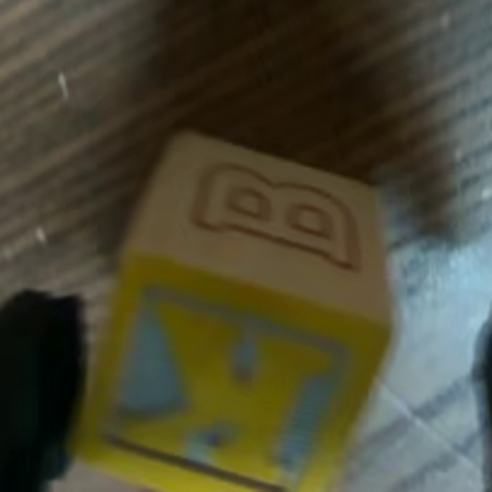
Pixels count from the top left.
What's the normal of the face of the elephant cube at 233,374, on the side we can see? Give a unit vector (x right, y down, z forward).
[-0.05, 0.39, -0.92]
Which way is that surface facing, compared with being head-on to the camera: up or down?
down
